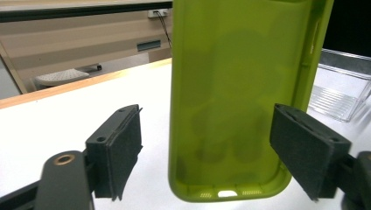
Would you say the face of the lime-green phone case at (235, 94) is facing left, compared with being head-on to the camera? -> Nope
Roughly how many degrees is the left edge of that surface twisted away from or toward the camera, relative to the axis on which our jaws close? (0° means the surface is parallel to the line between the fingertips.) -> Toward the camera by 7°
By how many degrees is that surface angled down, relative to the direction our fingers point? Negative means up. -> -4
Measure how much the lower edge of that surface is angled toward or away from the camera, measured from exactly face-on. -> Away from the camera by 11°
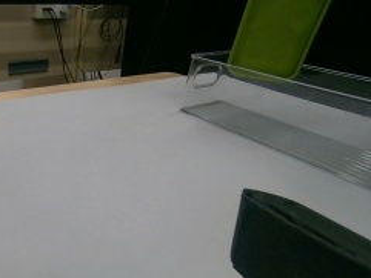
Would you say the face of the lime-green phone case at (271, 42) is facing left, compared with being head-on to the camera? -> Yep
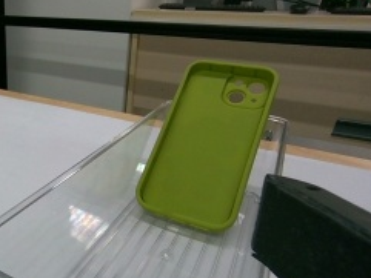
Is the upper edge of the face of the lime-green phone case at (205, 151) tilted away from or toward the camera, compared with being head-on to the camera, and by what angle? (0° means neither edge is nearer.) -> Away from the camera by 30°
